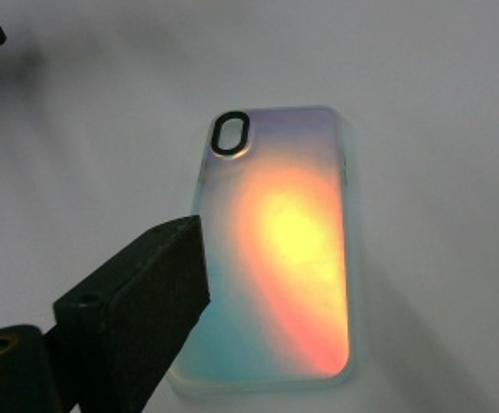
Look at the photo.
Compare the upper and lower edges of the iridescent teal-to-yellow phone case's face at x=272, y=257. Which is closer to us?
Lower
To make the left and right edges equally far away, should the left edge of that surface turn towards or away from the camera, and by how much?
Turn it towards the camera by 10 degrees
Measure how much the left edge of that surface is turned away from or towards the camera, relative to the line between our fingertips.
0 degrees
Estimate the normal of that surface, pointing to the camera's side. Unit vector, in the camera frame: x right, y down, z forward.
x=-0.20, y=-0.53, z=-0.83
